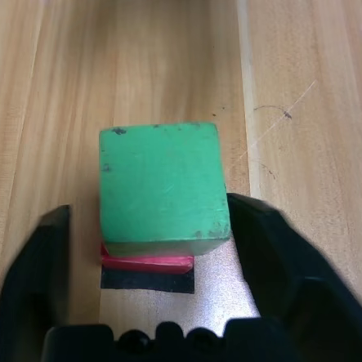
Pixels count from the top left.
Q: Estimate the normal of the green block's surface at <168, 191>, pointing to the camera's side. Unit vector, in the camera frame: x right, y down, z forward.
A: x=0.07, y=-0.45, z=-0.89
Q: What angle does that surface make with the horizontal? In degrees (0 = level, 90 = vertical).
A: 7°
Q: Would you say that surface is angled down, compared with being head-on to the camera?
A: no
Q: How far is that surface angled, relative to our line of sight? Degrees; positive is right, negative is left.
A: 3
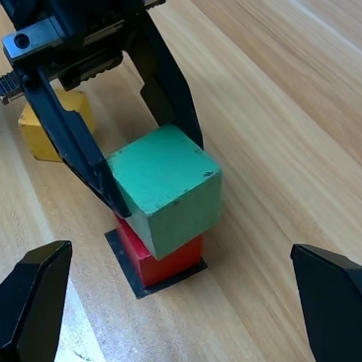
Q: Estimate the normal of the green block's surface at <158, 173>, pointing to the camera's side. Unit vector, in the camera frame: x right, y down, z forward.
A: x=-0.07, y=-0.66, z=-0.75
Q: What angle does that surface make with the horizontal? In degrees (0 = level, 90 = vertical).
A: 5°
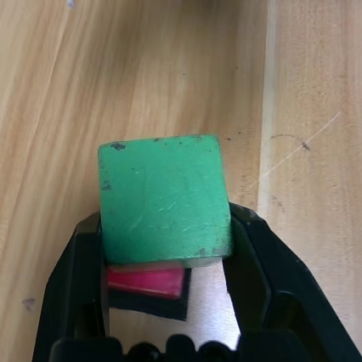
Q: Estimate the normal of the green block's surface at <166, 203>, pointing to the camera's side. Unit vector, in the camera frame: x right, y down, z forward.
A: x=0.10, y=-0.36, z=-0.93
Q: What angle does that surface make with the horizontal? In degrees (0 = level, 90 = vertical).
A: 1°
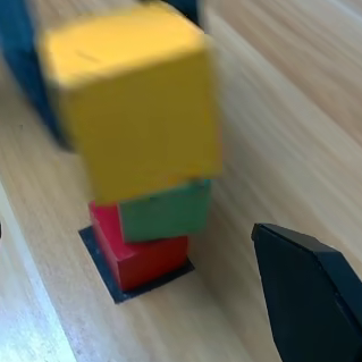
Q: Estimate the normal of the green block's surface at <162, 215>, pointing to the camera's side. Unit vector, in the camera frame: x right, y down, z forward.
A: x=0.21, y=0.75, z=-0.62
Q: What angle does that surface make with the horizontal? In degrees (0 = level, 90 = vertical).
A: 86°
